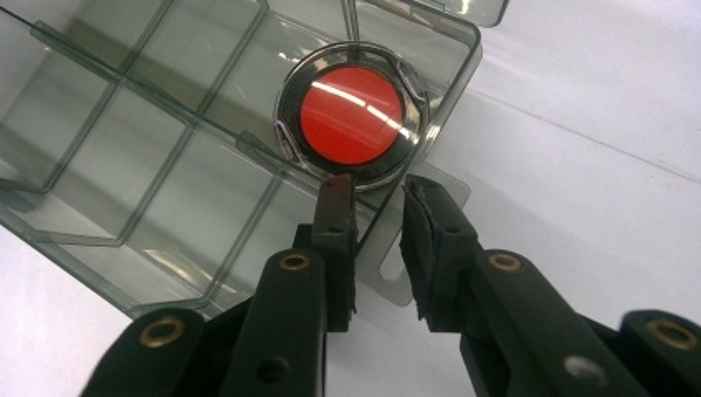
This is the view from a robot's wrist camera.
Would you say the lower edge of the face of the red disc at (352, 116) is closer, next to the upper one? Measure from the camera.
Yes
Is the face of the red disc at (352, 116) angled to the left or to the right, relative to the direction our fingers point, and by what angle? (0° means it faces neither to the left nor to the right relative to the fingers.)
6 degrees to the left
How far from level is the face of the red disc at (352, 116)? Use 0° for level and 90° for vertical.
3 degrees
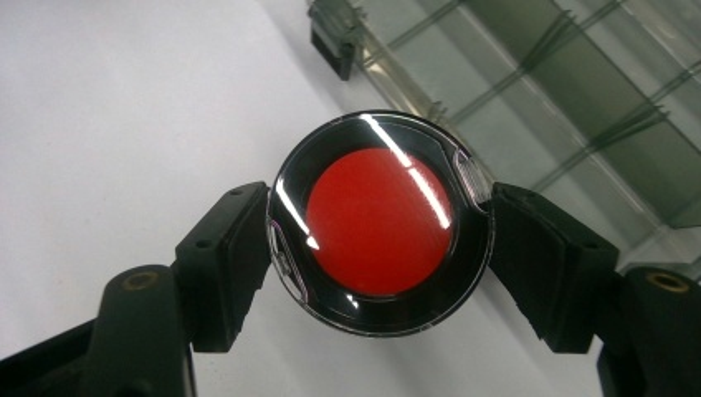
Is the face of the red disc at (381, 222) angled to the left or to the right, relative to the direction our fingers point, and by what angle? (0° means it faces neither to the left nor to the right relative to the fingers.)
1 degree to the left
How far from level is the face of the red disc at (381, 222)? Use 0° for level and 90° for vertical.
8 degrees
